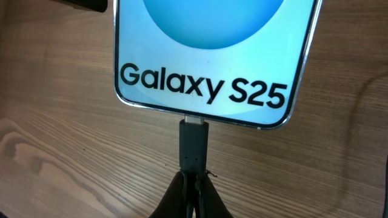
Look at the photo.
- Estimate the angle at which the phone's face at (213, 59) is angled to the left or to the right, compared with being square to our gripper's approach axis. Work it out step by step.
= Normal (right, down, forward): x=-0.20, y=0.22, z=-0.96
Fingers: x=0.00, y=-0.42, z=0.91
Result: Left by 12°
